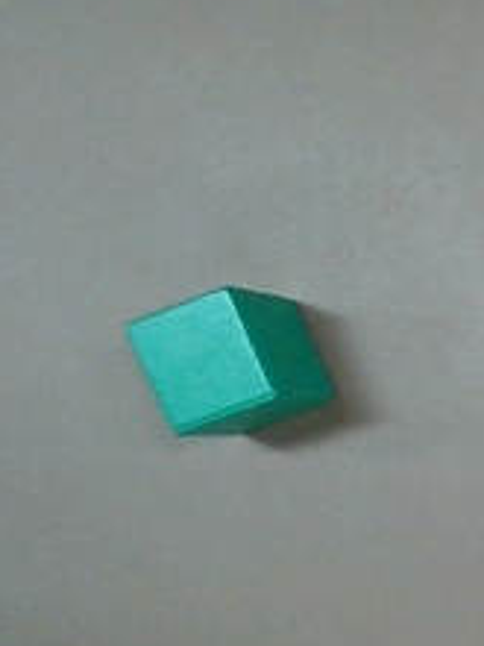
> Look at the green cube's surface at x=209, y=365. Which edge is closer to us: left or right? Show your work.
Normal (right, down, forward): (-0.50, -0.05, -0.86)
Result: The right edge
